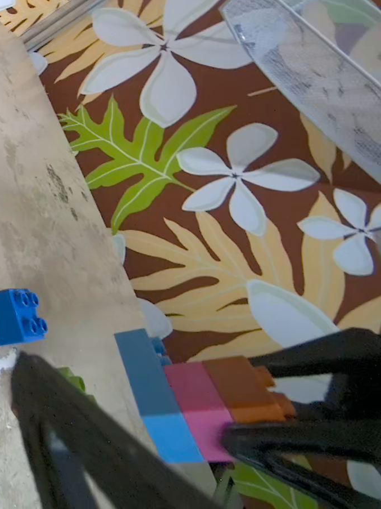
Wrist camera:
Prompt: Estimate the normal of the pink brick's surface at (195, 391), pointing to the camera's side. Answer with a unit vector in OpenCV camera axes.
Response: x=-0.25, y=-0.80, z=-0.55

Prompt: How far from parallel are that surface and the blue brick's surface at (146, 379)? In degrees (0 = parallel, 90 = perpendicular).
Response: 1 degree

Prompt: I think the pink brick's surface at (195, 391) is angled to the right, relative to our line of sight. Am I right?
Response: No

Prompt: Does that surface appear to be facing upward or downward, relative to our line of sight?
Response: Up

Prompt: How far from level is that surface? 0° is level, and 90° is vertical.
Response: 84 degrees

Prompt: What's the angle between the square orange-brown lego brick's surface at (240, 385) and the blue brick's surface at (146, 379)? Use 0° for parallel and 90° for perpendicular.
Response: 2 degrees

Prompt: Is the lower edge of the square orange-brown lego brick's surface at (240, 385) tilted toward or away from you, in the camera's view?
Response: Toward

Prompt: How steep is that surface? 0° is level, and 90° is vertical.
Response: 83 degrees

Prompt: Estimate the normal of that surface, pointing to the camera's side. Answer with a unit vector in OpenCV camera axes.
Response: x=-0.23, y=-0.80, z=-0.56

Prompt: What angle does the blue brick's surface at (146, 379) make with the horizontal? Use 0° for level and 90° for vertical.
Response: 85 degrees

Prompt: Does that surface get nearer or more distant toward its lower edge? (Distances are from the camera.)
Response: Nearer

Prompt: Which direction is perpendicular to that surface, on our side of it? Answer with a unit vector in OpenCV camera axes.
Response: x=-0.26, y=-0.79, z=-0.55

